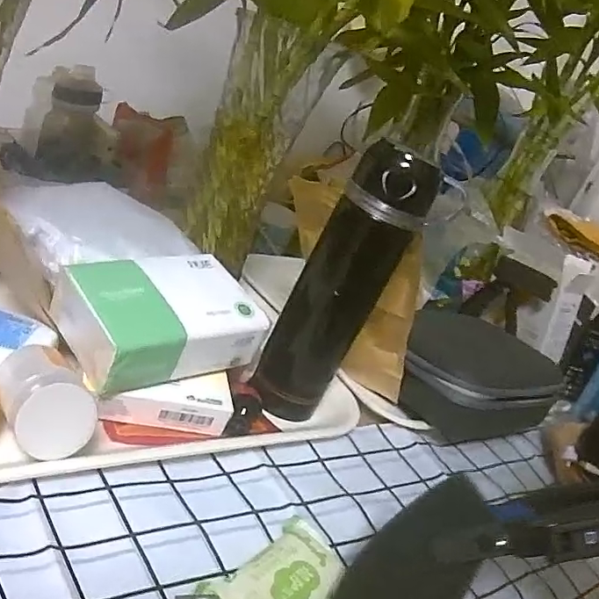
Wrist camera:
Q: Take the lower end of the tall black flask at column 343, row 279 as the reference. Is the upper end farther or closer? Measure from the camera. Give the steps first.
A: Ends: upper column 413, row 145; lower column 273, row 414
Axis, lower to upper (right, down, forward): [0.41, -0.84, -0.36]
Result: closer
